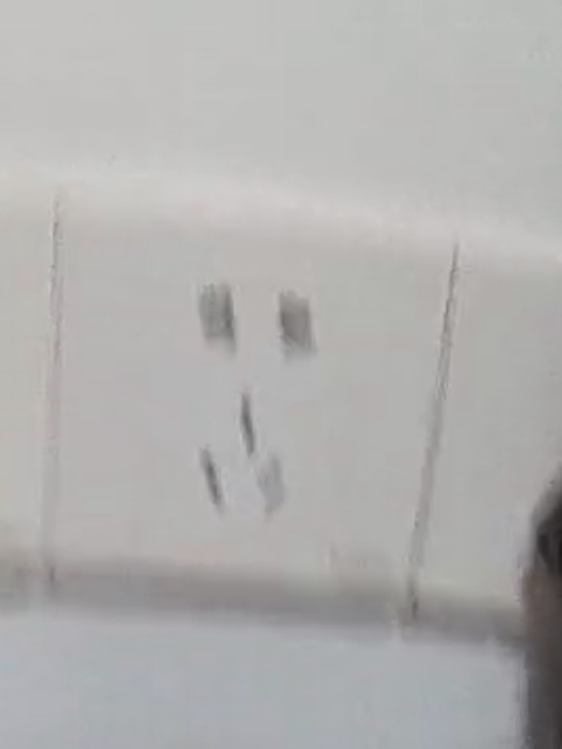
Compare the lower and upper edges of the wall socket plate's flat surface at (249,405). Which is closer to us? upper
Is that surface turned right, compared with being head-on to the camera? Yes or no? yes
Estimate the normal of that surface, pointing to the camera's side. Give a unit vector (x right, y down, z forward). (0.20, 0.14, -0.97)
